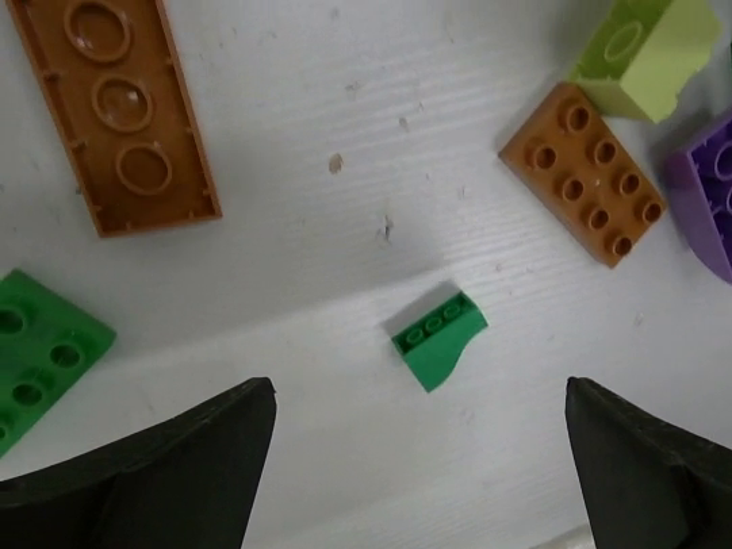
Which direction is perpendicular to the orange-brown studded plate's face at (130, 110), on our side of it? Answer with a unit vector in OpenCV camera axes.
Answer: x=0.21, y=0.31, z=-0.93
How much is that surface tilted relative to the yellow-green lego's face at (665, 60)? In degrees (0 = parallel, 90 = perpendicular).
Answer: 1°
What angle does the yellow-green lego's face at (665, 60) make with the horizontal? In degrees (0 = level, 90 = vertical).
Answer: 1°
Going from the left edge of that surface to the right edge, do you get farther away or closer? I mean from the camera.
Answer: Farther away
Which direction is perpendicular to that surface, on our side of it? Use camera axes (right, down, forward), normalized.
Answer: x=0.18, y=0.31, z=-0.93
